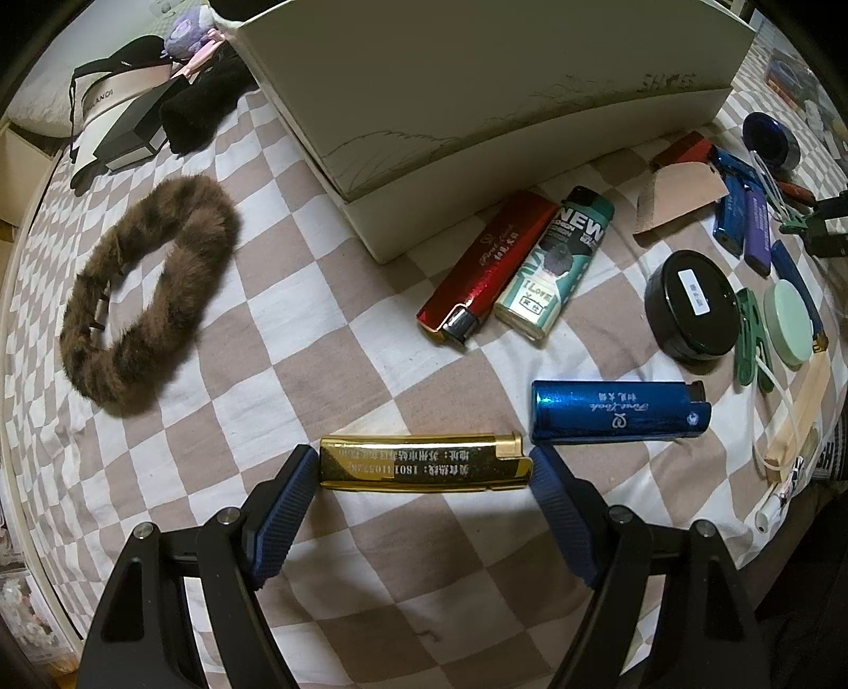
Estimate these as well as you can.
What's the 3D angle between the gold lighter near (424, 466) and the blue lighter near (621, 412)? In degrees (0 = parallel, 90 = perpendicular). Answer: 6 degrees
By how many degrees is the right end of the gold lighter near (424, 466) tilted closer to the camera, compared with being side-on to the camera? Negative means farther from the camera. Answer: 6
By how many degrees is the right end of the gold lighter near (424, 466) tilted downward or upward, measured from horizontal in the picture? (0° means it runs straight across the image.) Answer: 0 degrees
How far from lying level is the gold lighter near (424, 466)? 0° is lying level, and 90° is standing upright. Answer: 1 degree
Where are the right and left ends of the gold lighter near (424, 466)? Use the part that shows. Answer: (530, 462) and (318, 462)
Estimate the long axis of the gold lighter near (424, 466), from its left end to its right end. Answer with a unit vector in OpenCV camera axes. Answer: x=1.00, y=-0.03, z=-0.09
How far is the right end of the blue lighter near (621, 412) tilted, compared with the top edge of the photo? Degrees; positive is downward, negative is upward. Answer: -1
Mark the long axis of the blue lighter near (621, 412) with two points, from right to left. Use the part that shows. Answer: (711, 409) and (529, 413)
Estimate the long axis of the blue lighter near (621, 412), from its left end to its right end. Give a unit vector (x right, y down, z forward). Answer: x=0.98, y=0.01, z=-0.18
